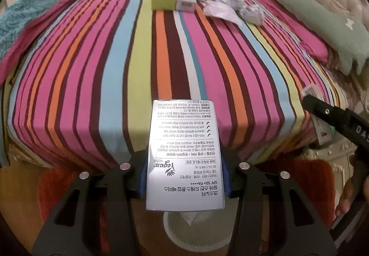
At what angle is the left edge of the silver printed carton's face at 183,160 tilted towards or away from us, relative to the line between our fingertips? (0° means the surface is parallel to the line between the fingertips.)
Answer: 3° away
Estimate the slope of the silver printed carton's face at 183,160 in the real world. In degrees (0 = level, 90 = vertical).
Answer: 11°
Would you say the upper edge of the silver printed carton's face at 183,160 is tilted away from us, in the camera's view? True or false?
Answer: true
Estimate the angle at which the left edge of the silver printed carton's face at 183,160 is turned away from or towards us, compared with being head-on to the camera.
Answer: 2° away
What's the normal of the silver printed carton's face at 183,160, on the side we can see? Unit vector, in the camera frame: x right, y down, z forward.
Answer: [-0.03, -0.41, -0.91]
